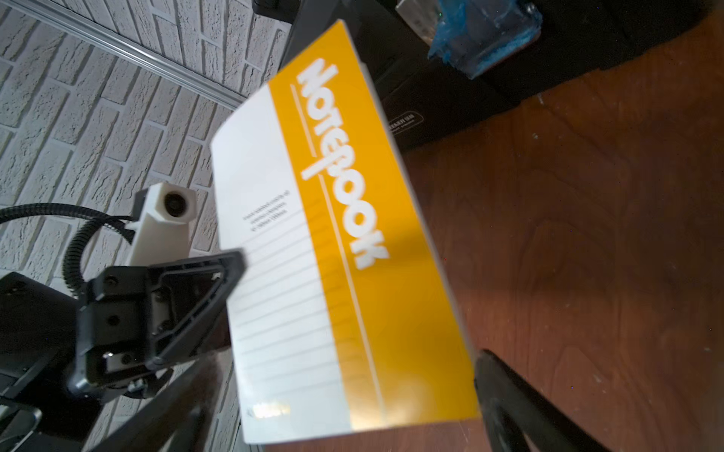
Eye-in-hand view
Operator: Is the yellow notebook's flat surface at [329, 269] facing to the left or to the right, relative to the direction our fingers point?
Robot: To the left
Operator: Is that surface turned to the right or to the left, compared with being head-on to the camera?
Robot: To the left
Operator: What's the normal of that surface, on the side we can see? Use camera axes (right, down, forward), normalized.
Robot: x=-0.46, y=-0.11, z=-0.88
